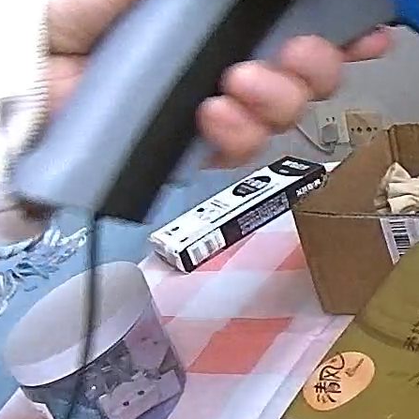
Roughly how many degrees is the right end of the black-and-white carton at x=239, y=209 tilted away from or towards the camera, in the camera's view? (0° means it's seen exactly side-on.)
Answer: 23 degrees away
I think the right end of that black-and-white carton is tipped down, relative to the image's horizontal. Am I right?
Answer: No
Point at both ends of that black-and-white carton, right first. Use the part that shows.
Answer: x=322, y=159 and x=160, y=262
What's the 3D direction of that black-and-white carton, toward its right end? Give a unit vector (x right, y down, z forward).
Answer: [0.81, -0.46, 0.36]
